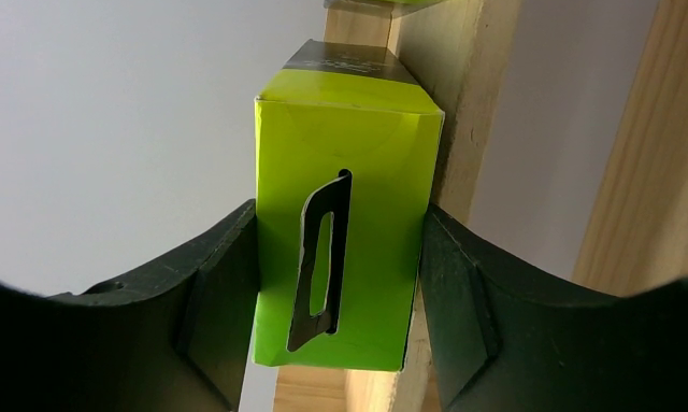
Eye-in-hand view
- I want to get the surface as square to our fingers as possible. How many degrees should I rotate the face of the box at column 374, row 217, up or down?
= turn it down by 32 degrees
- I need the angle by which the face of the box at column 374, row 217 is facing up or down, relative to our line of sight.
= down by 26 degrees
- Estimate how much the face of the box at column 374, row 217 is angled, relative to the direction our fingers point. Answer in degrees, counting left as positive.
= -1
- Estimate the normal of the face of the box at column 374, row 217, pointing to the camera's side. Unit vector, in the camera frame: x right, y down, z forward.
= x=0.02, y=0.42, z=-0.91
